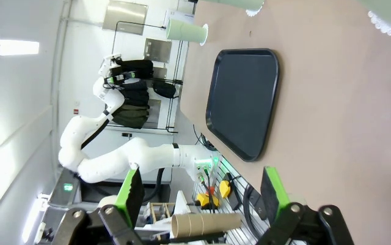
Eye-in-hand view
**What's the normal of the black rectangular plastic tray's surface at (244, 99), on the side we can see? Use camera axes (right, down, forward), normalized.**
[-0.94, -0.08, -0.33]

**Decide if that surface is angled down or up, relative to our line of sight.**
up

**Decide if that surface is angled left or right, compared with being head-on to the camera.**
left

